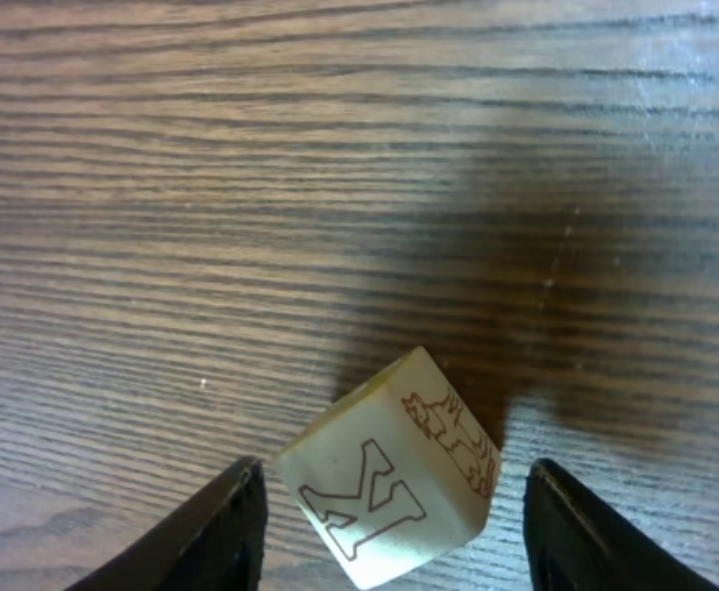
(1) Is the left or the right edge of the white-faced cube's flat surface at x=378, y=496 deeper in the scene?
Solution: left
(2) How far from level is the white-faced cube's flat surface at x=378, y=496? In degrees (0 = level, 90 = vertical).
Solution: 8 deg
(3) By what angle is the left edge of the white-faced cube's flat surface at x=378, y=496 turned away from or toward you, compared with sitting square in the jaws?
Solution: 13 deg away
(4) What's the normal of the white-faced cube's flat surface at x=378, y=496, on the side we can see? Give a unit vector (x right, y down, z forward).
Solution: [-0.29, 0.07, -0.95]
